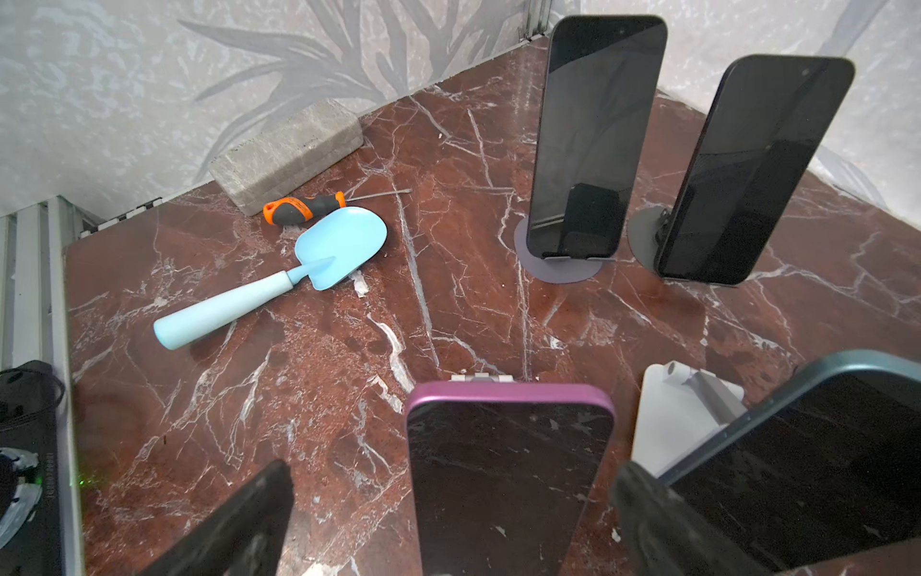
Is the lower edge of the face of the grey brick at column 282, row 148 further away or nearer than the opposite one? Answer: nearer
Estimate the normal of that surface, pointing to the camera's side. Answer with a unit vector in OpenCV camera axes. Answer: x=0.02, y=-0.50, z=-0.87
